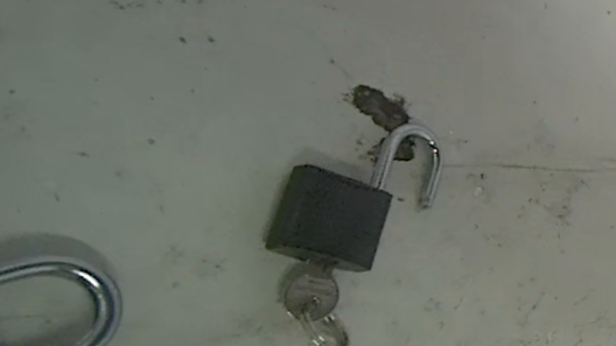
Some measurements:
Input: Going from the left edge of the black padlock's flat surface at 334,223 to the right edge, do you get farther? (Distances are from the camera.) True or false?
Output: true
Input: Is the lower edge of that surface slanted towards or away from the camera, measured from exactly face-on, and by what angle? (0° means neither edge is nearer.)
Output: 7° towards the camera
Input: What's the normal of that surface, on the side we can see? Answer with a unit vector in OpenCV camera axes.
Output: x=0.54, y=-0.13, z=-0.83
